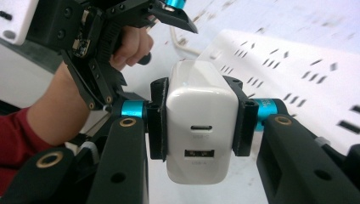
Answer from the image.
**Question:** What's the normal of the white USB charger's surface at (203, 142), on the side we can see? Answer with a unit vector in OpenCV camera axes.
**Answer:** [-0.01, 0.37, -0.93]

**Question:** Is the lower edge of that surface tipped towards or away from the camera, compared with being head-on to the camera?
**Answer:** Away from the camera.

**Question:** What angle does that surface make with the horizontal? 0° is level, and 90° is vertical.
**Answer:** 63°.

